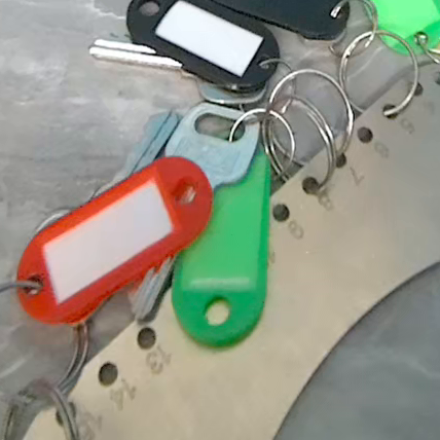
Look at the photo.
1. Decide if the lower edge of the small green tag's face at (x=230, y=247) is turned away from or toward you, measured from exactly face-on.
Toward
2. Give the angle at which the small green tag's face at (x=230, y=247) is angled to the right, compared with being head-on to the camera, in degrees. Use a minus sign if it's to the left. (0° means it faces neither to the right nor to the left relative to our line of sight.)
-3
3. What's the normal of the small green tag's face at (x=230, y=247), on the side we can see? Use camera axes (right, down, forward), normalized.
x=-0.07, y=-0.44, z=-0.89
